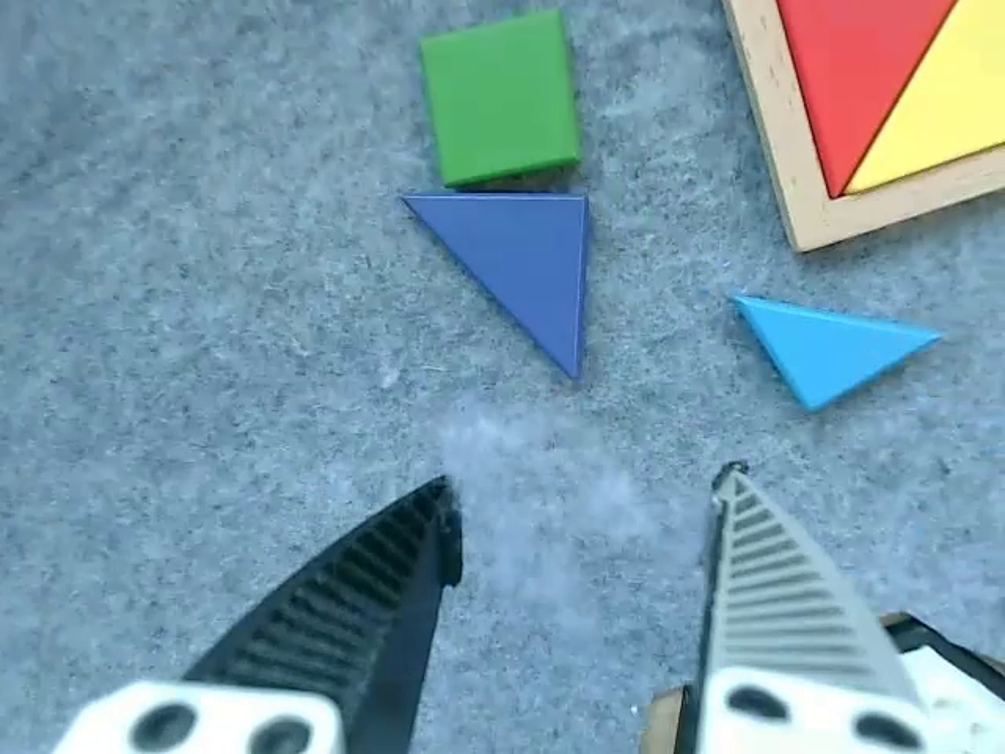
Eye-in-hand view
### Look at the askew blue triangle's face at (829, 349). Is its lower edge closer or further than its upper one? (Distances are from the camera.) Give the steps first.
Normal (right, down, forward): (-0.20, 0.19, -0.96)
Result: Further.

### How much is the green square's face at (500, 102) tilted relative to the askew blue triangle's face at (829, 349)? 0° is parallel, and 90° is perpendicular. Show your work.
Normal (right, down, forward): (-0.17, 0.22, -0.96)
Other normal: (-0.20, 0.19, -0.96)
Result: 2°.

